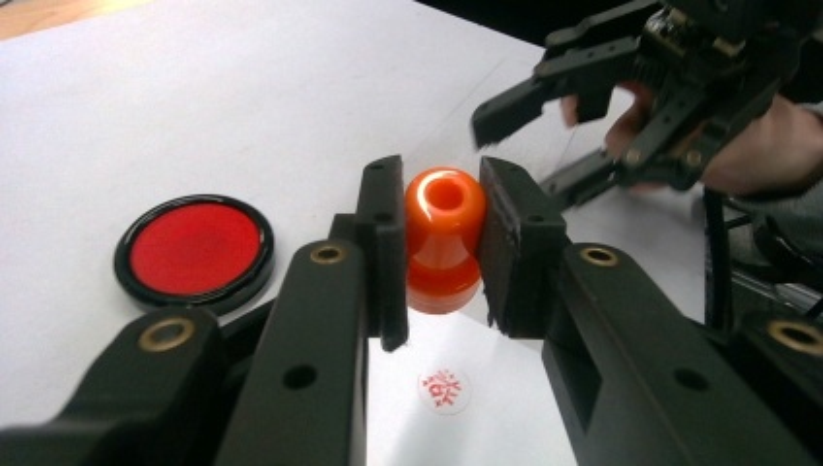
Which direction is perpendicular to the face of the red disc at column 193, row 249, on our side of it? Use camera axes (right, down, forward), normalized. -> [0.17, -0.66, -0.73]
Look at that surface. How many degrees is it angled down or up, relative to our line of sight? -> 40 deg up
